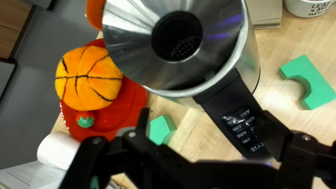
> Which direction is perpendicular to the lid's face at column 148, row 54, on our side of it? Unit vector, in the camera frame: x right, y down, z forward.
[0.01, 0.44, -0.90]
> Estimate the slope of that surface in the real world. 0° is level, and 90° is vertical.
37°
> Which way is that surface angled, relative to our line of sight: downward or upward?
downward
